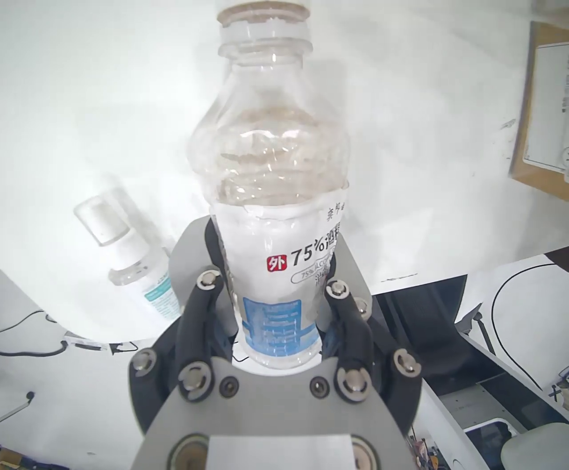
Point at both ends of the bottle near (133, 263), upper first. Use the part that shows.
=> (91, 198) and (173, 321)
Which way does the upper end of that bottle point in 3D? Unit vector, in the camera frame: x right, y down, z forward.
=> [-0.32, -0.88, -0.36]
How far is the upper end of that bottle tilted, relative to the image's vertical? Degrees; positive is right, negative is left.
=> -33
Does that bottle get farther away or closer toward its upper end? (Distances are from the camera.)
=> Closer
